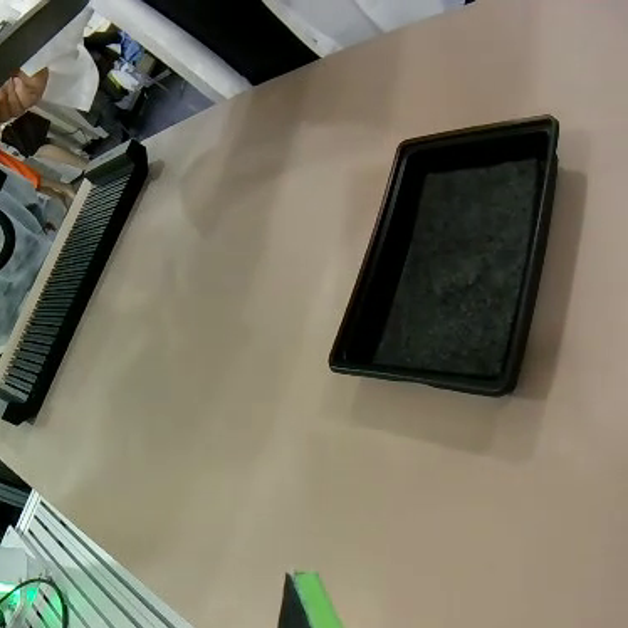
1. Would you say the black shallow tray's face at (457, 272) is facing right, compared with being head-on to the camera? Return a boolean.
False
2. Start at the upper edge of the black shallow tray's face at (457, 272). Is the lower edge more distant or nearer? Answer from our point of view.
Nearer.
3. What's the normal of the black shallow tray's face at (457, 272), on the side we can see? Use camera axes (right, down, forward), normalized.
(-0.65, -0.46, -0.61)
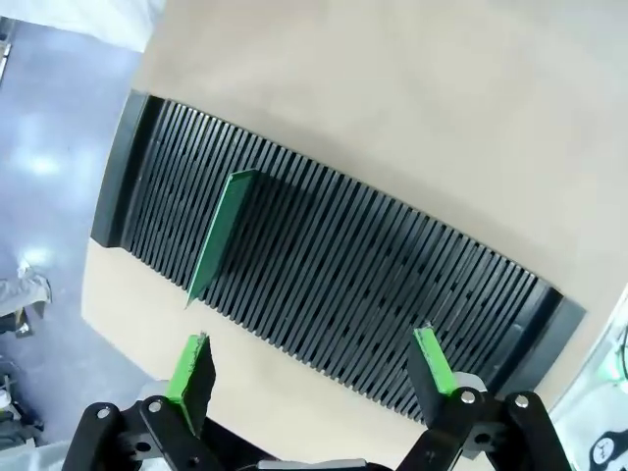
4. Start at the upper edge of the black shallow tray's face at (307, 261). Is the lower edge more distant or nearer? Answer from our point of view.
More distant.
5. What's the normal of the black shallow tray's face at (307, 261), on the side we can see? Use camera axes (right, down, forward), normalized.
(-0.27, 0.15, -0.95)
